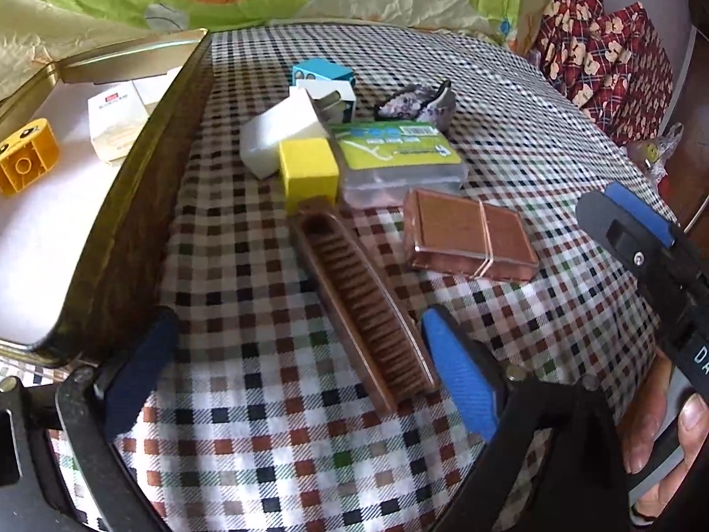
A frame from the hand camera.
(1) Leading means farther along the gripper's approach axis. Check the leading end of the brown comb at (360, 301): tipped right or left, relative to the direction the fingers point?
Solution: Left
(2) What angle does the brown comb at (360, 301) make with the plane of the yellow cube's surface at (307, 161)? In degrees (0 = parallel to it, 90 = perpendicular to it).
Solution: 2°
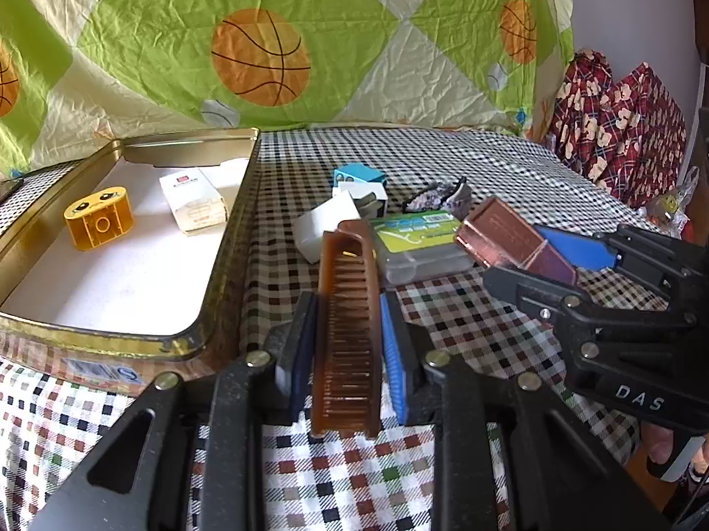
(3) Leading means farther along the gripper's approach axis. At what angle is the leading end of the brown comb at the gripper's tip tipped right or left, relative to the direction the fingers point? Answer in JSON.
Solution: {"direction": "right", "degrees": 1}
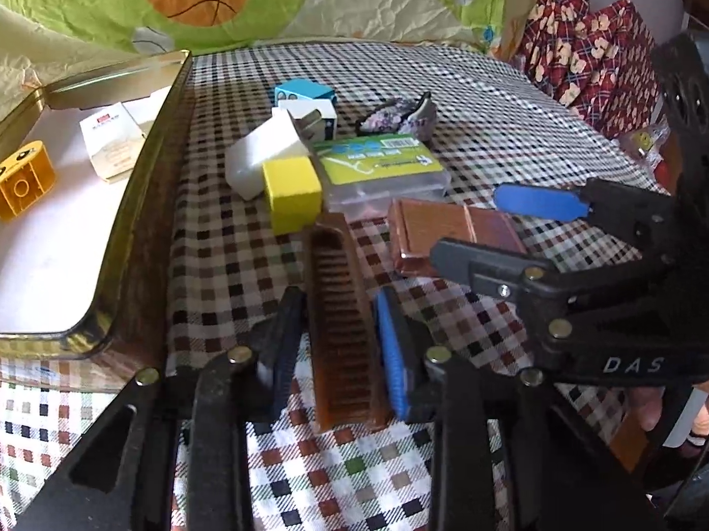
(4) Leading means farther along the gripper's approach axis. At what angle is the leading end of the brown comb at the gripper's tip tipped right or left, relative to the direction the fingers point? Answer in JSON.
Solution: {"direction": "left", "degrees": 9}
